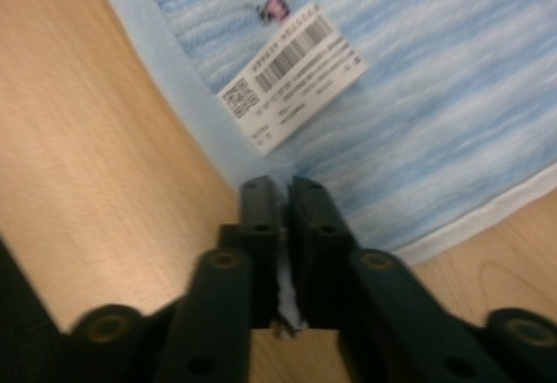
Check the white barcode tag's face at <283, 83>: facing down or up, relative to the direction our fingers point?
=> up
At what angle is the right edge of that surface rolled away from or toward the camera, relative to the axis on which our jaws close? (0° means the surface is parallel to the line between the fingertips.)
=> toward the camera by 4°
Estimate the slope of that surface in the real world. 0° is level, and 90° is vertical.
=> 9°
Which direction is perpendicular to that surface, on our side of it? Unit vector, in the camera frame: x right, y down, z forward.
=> (0.04, -0.03, -1.00)
